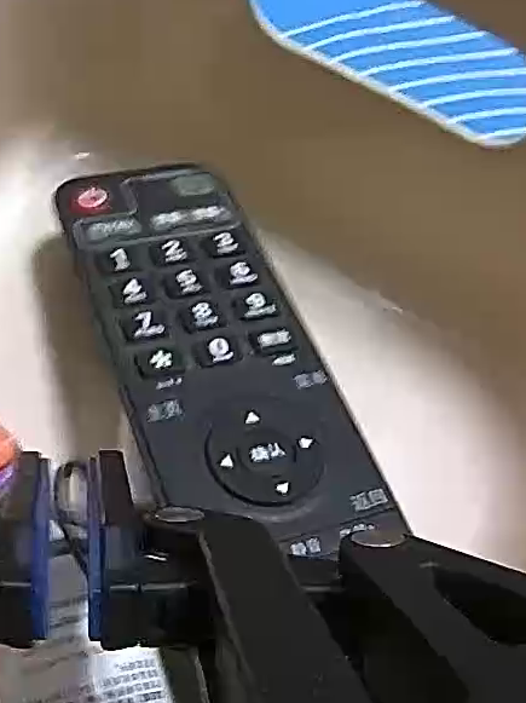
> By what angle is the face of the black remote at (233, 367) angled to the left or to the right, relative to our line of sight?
right by 12 degrees
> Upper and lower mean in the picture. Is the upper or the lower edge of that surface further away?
upper
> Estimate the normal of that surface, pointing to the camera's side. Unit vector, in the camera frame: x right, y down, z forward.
x=0.19, y=-0.64, z=-0.75
